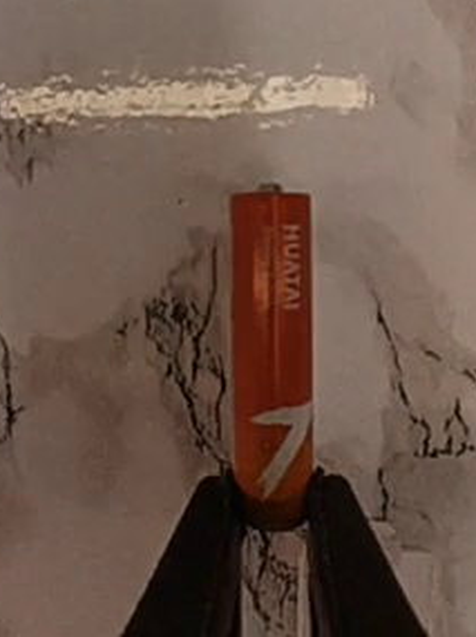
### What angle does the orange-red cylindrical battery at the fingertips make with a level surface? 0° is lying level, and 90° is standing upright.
10°.

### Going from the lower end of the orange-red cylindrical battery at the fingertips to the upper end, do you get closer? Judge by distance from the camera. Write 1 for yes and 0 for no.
1

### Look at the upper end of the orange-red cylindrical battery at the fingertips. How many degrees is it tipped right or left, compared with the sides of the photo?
1° right.

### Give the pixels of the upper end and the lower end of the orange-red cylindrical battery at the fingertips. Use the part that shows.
column 275, row 188 and column 270, row 528

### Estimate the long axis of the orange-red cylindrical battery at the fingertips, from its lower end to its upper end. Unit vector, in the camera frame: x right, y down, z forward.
x=0.02, y=-1.00, z=-0.09

